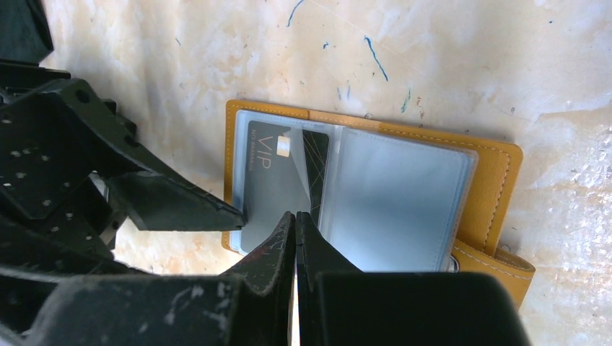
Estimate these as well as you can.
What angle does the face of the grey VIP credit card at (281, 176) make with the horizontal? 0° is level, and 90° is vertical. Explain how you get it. Normal (right, down, forward): (-0.52, 0.16, -0.84)
Up: (-0.54, 0.15, -0.83)
Result: 1°.
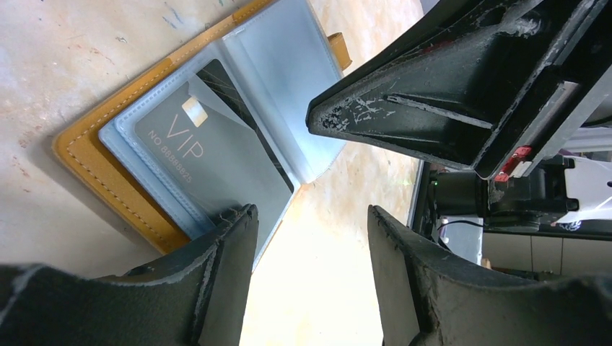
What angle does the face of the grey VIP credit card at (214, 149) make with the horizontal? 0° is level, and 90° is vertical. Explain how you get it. Normal (right, down, forward): (0.82, -0.05, -0.57)
Up: (0.82, -0.03, -0.58)
Result: 1°.
